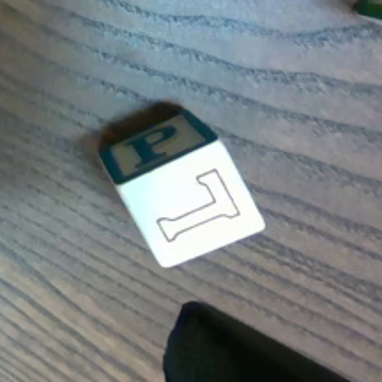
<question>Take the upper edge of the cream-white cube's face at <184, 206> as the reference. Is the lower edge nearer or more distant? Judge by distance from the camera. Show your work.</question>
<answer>Normal (right, down, forward): x=0.29, y=0.40, z=-0.87
Result: More distant.</answer>
